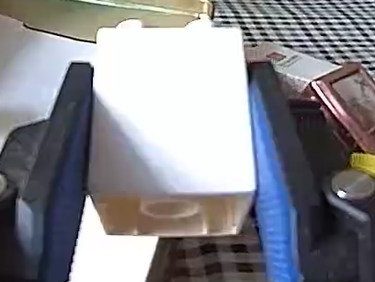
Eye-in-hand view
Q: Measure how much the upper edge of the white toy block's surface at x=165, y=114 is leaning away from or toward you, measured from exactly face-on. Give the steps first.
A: Normal (right, down, forward): x=0.04, y=-0.31, z=-0.95
Result: 21 deg away from me
